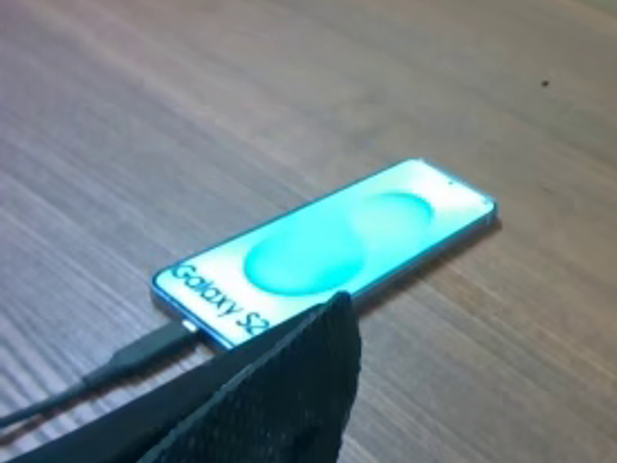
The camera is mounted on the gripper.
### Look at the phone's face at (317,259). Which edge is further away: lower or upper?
the upper edge

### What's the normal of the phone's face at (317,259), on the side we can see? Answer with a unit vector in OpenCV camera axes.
[-0.02, -0.80, -0.61]

